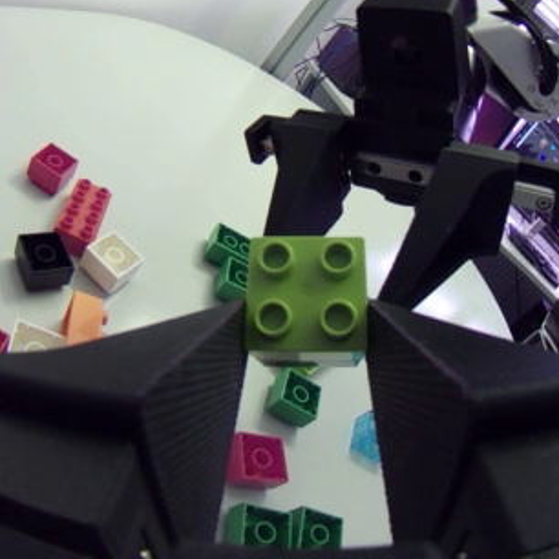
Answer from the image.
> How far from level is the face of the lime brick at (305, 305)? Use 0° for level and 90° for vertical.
45°
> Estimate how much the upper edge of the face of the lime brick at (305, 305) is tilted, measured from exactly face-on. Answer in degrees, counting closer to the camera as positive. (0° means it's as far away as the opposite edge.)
-19
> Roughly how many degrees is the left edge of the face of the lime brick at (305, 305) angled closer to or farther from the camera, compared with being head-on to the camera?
3° farther
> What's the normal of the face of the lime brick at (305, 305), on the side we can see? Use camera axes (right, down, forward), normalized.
x=-0.10, y=-0.39, z=-0.92
